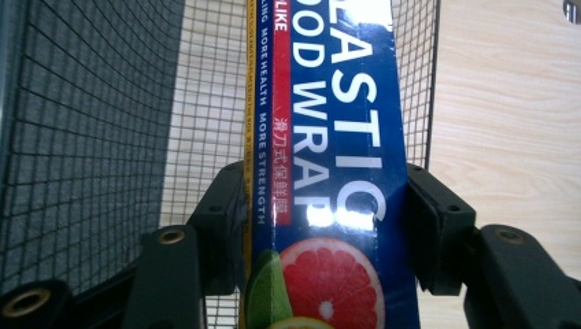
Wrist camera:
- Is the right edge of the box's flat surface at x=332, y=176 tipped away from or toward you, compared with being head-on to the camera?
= away
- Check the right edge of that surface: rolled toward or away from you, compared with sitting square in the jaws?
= away
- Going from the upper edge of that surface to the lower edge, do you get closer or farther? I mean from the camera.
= closer
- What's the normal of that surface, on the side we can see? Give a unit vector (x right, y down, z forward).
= (0.19, -0.22, -0.96)
